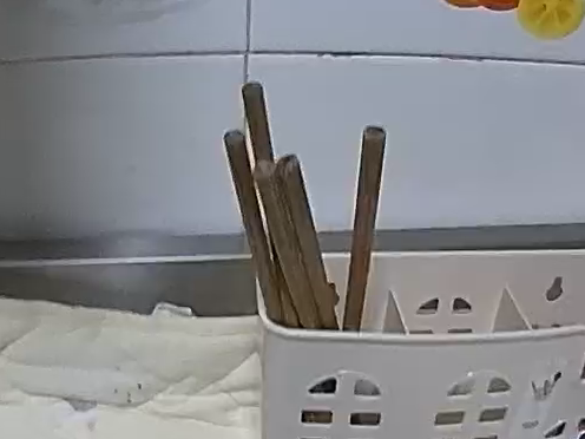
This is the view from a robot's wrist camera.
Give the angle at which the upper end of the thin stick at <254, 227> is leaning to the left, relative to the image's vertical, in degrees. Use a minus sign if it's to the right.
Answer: 14
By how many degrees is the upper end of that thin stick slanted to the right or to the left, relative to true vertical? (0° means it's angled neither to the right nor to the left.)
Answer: To the left by 11 degrees
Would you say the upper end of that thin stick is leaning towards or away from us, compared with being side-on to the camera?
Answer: Towards us
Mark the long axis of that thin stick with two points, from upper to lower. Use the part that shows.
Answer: <231, 130> and <278, 324>
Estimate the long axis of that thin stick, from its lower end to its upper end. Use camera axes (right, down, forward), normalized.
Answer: x=-0.13, y=-0.68, z=-0.72
